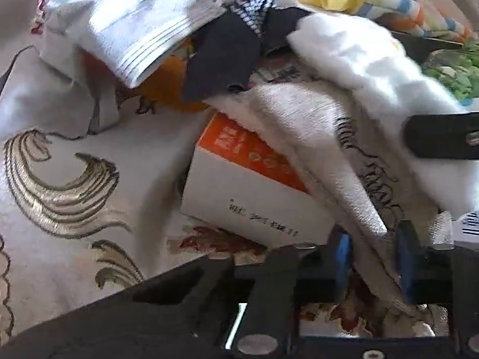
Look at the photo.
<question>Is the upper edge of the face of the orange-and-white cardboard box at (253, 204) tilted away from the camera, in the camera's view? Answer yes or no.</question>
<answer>No.</answer>
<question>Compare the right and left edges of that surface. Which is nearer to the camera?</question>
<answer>The right edge.</answer>
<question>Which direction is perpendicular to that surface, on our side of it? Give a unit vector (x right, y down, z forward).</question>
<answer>x=-0.27, y=0.59, z=-0.76</answer>
